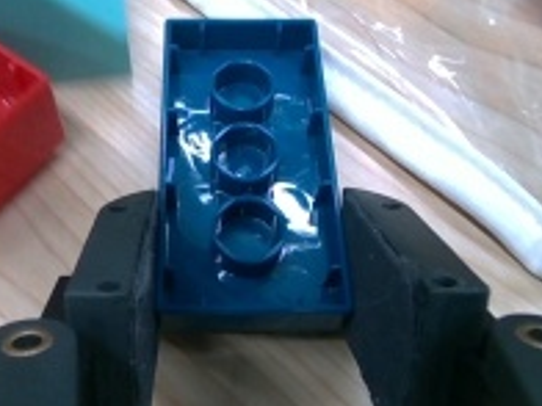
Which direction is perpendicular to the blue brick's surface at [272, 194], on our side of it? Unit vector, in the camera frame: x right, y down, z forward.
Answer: x=0.09, y=-0.45, z=-0.89
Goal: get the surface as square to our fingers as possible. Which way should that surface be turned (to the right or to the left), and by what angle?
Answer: turn it 2° right
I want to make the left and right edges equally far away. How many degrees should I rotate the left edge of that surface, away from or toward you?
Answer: turn it 6° away from me
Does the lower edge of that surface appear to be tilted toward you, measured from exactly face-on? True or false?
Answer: true
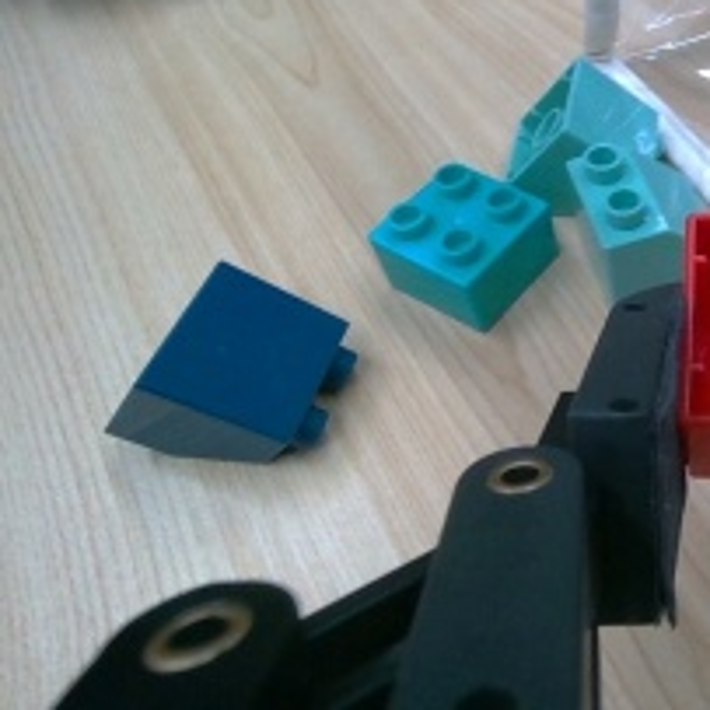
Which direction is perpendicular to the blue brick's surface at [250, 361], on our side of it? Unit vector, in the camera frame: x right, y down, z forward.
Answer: x=0.33, y=-0.34, z=-0.88
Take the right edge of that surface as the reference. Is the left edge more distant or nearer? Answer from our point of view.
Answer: nearer
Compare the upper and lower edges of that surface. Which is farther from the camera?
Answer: upper
